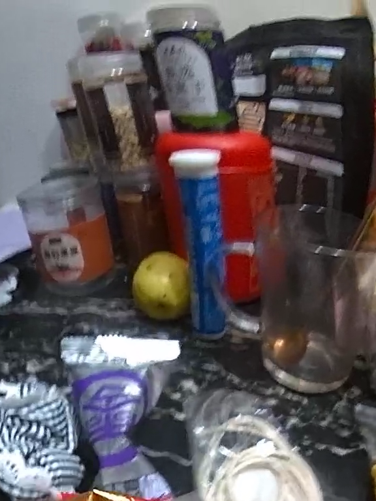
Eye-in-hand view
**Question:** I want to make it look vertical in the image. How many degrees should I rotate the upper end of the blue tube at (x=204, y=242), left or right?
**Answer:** turn it right by 6 degrees

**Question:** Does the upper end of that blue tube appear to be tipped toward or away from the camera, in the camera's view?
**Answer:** toward

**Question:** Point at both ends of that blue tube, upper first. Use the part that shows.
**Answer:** (x=191, y=149) and (x=210, y=336)

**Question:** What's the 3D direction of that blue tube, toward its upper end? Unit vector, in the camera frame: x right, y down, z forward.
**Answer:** (-0.07, -0.94, -0.34)

